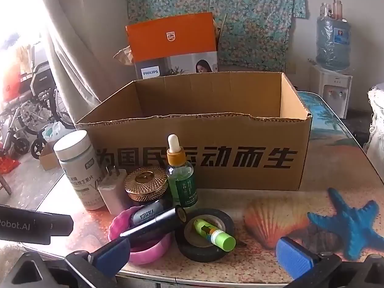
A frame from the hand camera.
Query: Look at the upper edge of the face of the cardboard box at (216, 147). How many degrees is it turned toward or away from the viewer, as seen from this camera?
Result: Toward by 34°.
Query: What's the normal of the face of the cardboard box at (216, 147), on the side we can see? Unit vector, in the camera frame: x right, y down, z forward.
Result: x=-0.19, y=0.54, z=-0.82
